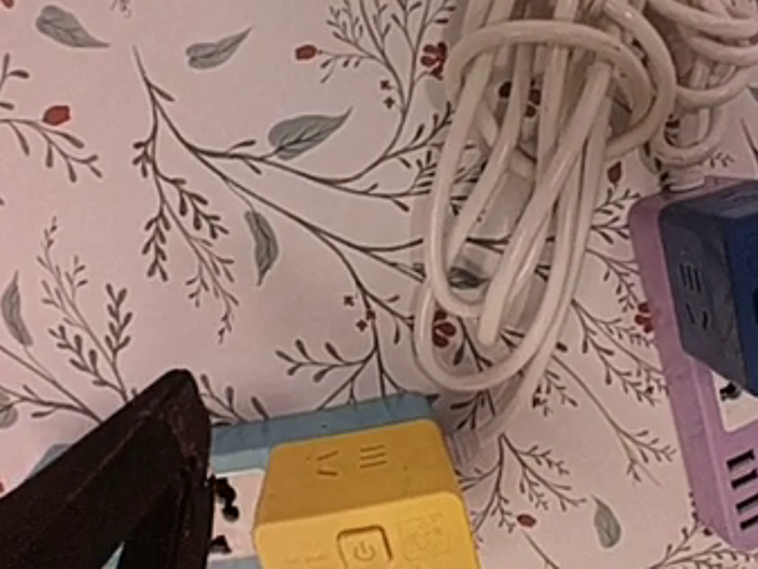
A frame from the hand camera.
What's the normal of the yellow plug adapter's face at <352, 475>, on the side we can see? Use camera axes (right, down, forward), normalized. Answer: [-0.19, -0.96, -0.22]
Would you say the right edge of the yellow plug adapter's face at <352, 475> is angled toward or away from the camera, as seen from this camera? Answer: Toward
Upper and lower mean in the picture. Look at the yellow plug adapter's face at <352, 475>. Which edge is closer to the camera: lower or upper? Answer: Lower
